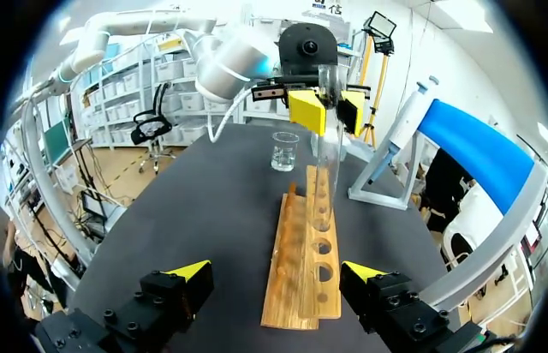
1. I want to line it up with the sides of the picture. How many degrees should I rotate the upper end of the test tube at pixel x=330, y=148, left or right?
turn it 4° left
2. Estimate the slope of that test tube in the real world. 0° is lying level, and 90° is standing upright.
81°
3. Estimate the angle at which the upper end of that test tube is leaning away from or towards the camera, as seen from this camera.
27° towards
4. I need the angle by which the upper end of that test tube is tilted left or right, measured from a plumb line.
9° left
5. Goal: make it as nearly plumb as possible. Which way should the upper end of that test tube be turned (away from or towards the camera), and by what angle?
turn it 1° away from the camera
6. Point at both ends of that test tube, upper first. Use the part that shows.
x=332, y=65 and x=320, y=231
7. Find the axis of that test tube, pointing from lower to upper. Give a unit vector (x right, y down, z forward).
x=-0.07, y=-0.86, z=-0.51
